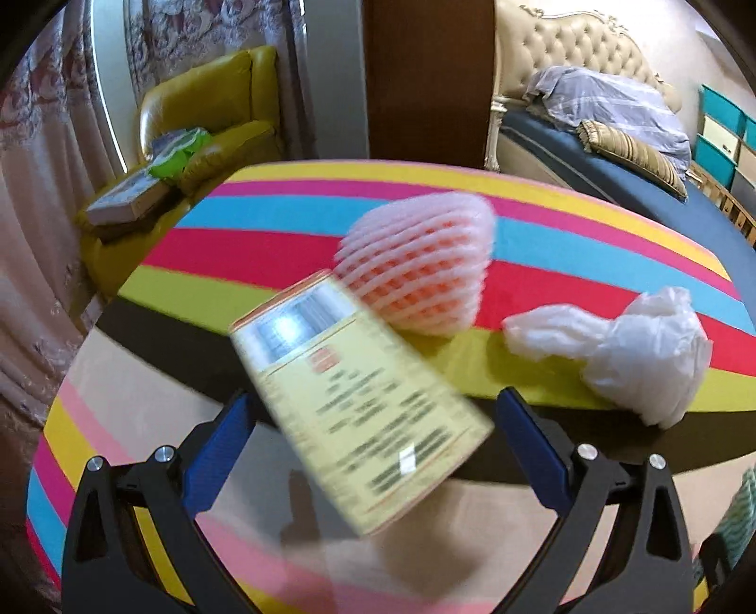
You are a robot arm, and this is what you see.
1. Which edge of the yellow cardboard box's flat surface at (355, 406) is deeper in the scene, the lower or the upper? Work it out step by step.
Normal (right, down, forward): (-0.02, -0.63, -0.78)
Result: Upper.
